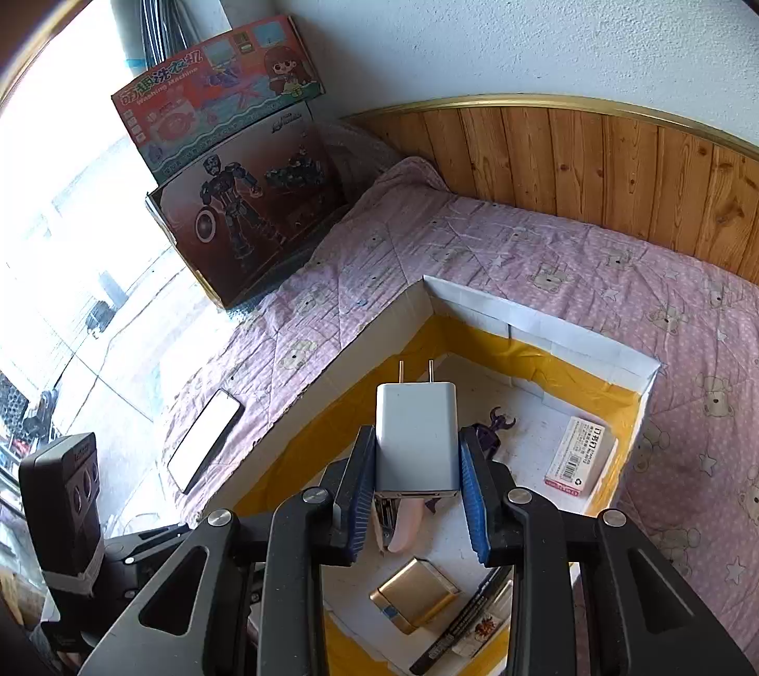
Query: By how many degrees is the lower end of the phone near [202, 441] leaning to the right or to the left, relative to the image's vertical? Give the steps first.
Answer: Ends: lower [174, 486]; upper [233, 397]
Result: to the left by 33°
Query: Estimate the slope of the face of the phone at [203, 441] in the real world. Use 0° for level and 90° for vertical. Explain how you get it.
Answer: Normal (right, down, forward): [-0.33, -0.66, -0.68]
Up: [-0.34, -0.64, -0.68]
Result: 1°
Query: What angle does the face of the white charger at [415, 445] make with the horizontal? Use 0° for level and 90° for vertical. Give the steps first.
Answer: Normal (right, down, forward): [-0.14, -0.52, -0.84]
Up: [-0.34, -0.64, -0.68]
Result: 16°
